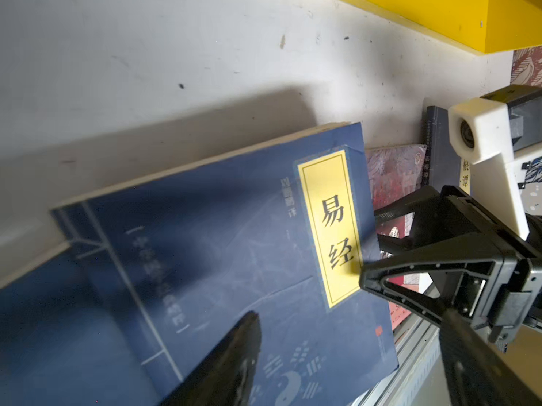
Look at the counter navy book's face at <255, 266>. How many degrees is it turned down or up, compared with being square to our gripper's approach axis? up by 14°
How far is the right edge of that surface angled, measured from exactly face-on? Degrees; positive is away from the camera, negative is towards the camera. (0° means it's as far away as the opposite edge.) 19
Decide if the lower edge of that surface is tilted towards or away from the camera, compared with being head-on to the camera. away from the camera
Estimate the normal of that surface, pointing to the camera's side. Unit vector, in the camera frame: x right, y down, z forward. x=0.32, y=0.24, z=-0.91
